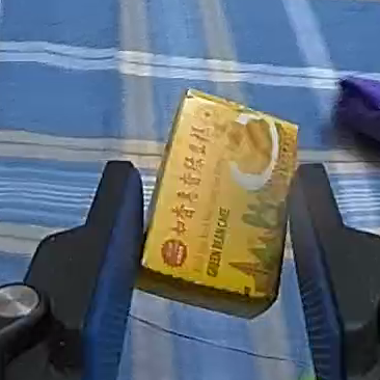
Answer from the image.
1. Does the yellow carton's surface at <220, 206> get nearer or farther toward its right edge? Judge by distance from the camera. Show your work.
Normal (right, down, forward): (0.21, -0.38, -0.90)
Result: Farther
